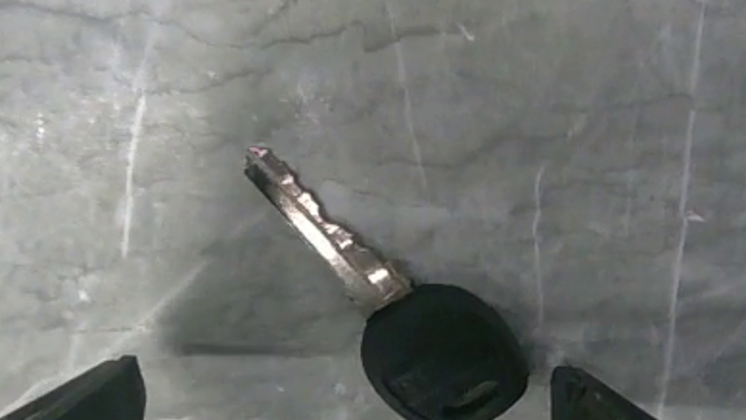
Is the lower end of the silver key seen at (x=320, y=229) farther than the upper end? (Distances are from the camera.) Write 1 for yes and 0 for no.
1
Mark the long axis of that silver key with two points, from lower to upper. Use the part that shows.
(x=393, y=305) and (x=246, y=150)
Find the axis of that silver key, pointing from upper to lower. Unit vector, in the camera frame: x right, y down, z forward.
x=0.66, y=0.71, z=0.25
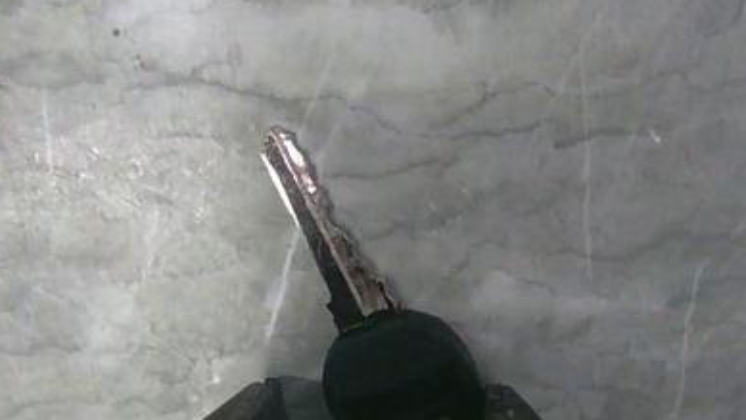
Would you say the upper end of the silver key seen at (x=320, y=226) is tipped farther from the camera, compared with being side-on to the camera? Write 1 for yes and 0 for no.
0
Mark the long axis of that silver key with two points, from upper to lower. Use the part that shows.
(x=268, y=129) and (x=370, y=321)
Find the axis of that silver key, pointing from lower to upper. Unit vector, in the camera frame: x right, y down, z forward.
x=-0.43, y=-0.86, z=-0.29
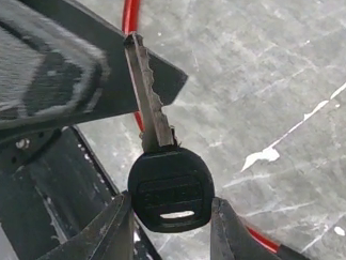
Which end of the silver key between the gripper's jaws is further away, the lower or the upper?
Upper
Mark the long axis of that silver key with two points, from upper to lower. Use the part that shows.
(x=129, y=33) and (x=162, y=149)
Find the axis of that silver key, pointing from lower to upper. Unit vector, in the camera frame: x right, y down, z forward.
x=-0.27, y=-0.95, z=0.14
